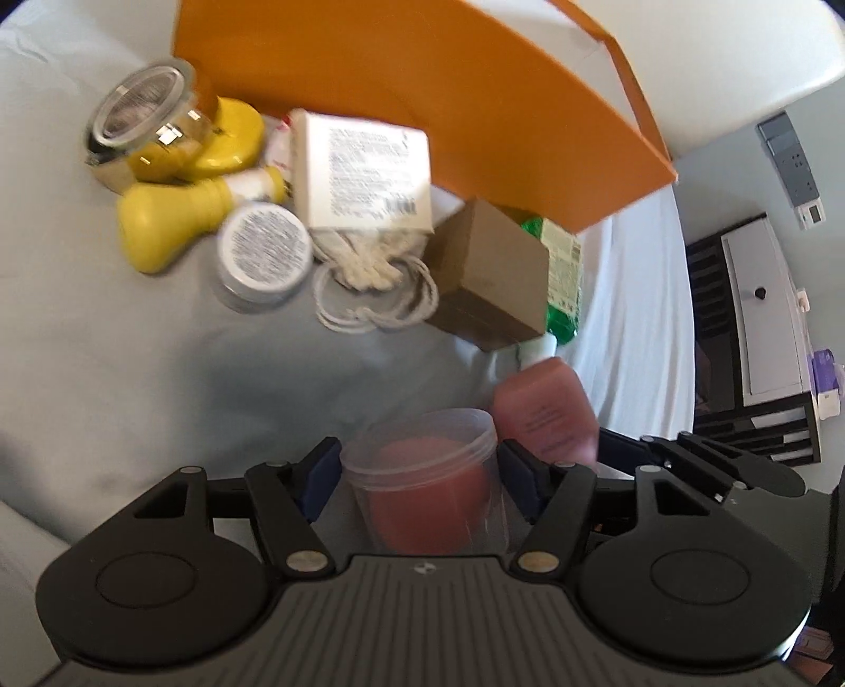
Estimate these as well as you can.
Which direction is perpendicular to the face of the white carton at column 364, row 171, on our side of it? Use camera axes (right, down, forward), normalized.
[0.36, 0.09, -0.93]

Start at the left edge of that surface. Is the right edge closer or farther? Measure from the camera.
farther

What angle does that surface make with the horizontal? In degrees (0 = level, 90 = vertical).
21 degrees

